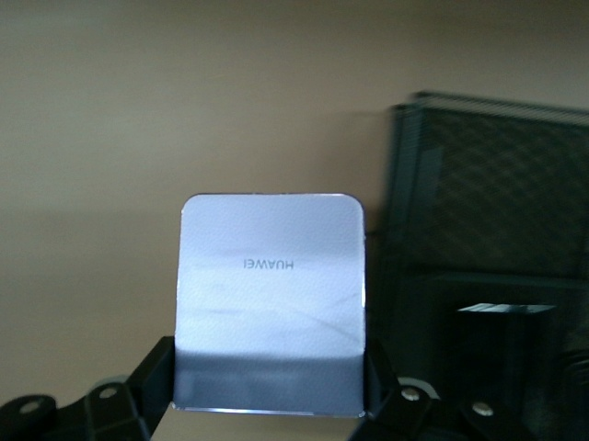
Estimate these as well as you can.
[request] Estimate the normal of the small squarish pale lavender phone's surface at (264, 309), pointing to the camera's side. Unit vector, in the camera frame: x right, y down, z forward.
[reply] [-0.08, -0.25, -0.96]
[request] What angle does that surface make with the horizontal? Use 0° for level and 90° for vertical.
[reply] 23 degrees
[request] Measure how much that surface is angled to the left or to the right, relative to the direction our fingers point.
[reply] 5 degrees to the left
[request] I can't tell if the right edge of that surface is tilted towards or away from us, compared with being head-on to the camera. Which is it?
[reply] Towards us
